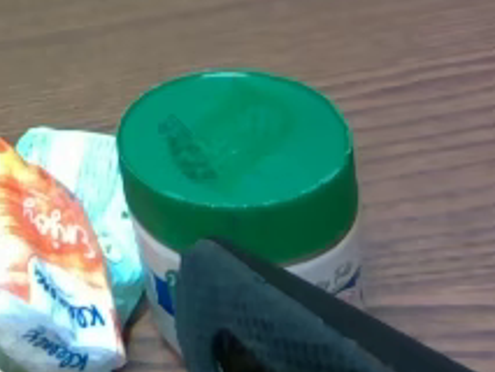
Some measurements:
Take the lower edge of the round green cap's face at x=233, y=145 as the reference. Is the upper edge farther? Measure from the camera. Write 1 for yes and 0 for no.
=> 1
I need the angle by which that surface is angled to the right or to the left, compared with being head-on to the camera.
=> 6 degrees to the left
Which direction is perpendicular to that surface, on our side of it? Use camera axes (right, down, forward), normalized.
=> [-0.06, -0.70, -0.71]
